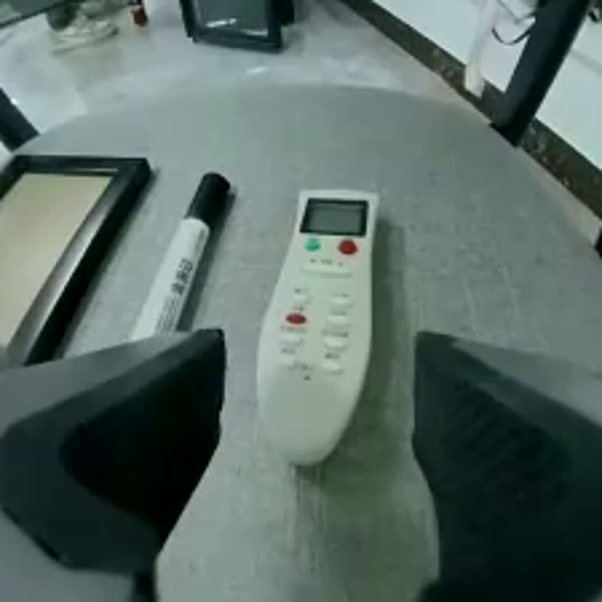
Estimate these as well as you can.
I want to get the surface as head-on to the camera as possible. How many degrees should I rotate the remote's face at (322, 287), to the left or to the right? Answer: Turn it right by 4°
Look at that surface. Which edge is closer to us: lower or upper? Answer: Lower
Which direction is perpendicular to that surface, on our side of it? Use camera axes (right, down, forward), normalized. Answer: (-0.09, -0.58, -0.81)
